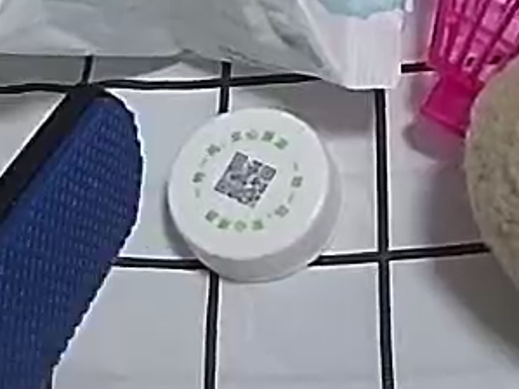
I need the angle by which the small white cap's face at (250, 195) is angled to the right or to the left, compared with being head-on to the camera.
19° to the left.
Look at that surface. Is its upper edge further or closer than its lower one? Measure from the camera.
Further.
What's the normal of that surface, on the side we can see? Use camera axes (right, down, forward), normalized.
x=-0.29, y=-0.39, z=-0.87
